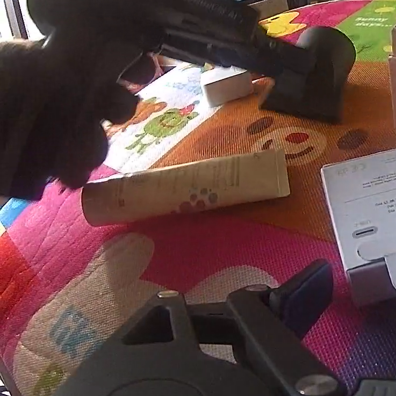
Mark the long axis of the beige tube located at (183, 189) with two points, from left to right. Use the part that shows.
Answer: (82, 208) and (287, 172)
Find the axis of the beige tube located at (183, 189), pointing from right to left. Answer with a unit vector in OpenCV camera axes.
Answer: (-0.96, 0.16, 0.23)
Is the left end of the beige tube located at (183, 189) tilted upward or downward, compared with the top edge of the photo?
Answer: Down
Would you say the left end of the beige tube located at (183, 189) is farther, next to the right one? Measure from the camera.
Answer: Yes
